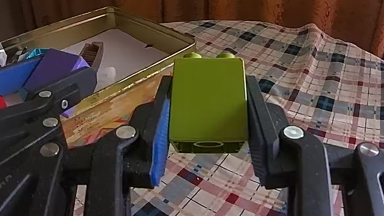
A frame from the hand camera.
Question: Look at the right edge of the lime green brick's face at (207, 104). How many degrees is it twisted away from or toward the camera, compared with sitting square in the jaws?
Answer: toward the camera by 3°

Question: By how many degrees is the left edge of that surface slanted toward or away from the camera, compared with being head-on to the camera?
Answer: away from the camera by 2°

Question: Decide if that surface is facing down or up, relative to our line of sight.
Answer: up

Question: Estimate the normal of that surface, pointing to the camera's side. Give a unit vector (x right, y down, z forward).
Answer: (-0.09, -0.29, -0.95)

